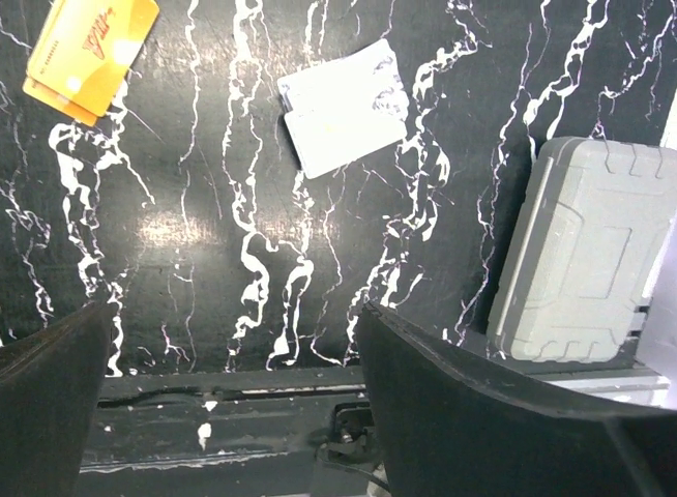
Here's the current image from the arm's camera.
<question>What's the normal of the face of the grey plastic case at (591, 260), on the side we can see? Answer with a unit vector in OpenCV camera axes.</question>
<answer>[0.34, 0.29, -0.89]</answer>
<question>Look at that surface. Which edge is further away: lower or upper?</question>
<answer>lower</answer>
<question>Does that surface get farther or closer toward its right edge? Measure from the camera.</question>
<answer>farther</answer>
